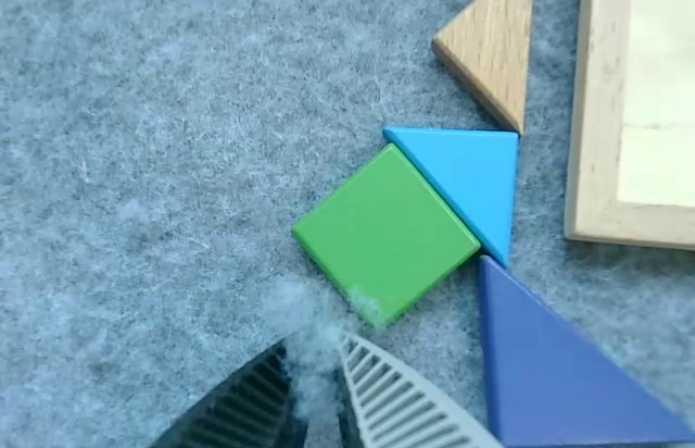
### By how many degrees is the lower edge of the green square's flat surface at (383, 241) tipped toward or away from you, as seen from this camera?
toward me by 7 deg

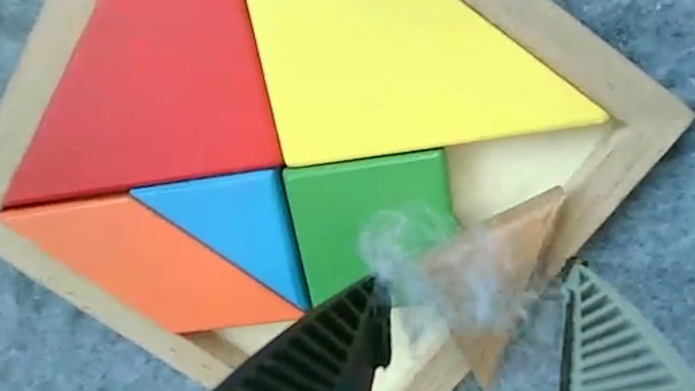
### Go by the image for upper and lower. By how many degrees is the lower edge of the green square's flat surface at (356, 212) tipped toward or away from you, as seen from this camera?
away from me by 20 deg

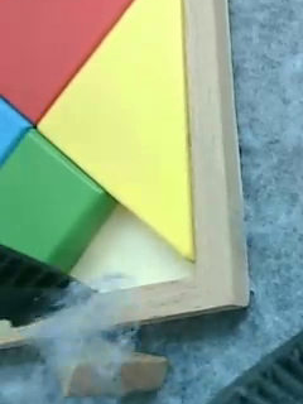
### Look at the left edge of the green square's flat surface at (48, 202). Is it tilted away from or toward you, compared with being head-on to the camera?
away from me

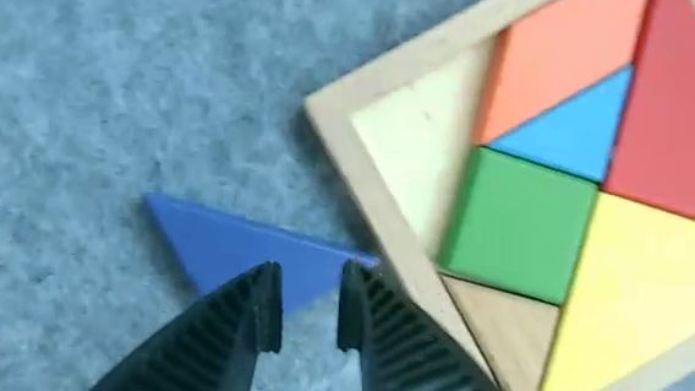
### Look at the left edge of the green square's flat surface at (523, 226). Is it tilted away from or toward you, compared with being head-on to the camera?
toward me

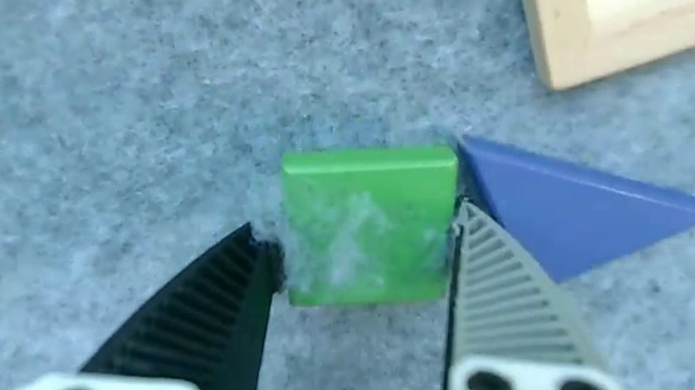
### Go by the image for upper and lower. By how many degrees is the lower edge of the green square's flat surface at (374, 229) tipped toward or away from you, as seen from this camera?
away from me by 30 deg

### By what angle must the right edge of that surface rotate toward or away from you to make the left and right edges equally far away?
turn it toward me by 7 deg

